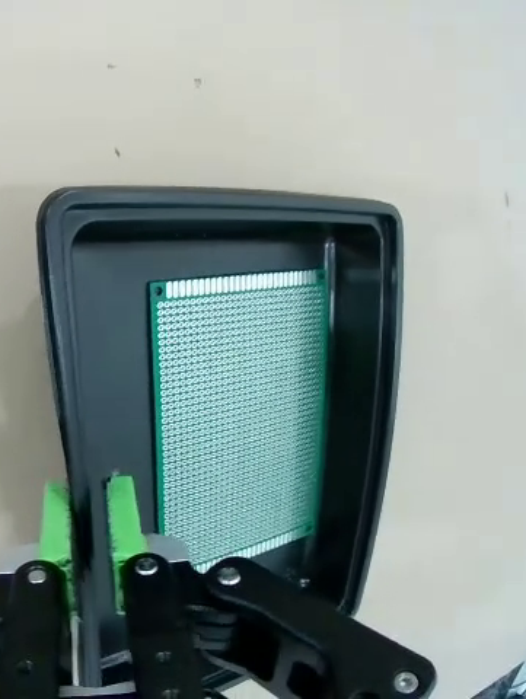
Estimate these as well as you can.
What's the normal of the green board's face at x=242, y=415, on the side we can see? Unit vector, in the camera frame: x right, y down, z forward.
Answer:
(0.58, 0.15, -0.80)
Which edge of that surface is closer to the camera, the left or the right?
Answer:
Left
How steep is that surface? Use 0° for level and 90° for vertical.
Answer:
6 deg
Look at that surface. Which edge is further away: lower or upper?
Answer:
Lower
